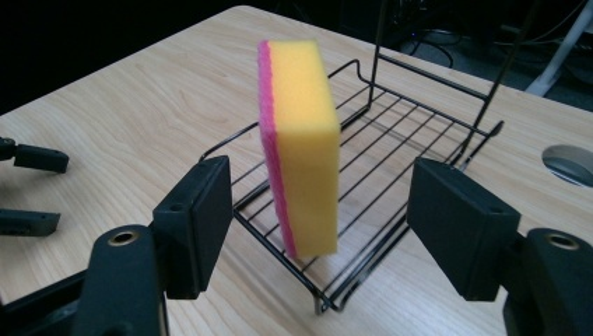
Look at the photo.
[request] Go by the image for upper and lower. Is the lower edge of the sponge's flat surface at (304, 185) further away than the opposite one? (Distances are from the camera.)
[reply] Yes.
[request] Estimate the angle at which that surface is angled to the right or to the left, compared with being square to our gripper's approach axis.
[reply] 2 degrees to the right.
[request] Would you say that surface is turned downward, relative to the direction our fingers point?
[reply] Yes.
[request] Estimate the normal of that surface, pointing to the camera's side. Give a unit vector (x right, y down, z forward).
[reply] [0.03, 0.76, -0.65]
